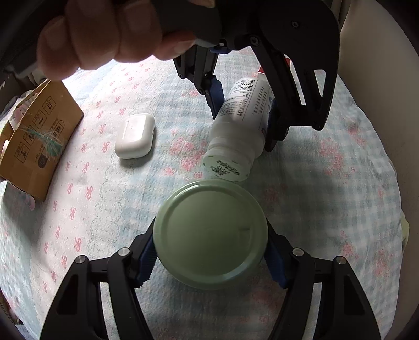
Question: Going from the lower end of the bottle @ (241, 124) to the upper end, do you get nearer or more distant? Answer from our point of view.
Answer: more distant

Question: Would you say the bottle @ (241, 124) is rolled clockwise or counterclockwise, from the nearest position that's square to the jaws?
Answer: CW

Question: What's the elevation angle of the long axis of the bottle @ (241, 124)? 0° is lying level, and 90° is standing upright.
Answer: 8°

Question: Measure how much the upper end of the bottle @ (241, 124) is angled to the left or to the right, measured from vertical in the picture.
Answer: right by 20°

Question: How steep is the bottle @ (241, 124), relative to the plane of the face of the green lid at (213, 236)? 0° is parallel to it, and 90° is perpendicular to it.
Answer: 9°

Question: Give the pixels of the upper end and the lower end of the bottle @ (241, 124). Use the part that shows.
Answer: (260, 70) and (221, 178)

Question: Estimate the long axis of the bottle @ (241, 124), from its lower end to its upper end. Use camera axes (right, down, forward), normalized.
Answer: x=0.36, y=-0.89, z=0.29

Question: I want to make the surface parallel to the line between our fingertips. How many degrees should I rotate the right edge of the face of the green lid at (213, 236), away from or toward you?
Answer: turn it away from me by 2°

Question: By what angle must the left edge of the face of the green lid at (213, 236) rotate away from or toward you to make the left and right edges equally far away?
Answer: turn it toward me by 1°

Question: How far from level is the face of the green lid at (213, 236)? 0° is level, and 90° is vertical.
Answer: 1°

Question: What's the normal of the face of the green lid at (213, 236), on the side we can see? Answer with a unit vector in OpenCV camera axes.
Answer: x=-0.04, y=-0.49, z=-0.87

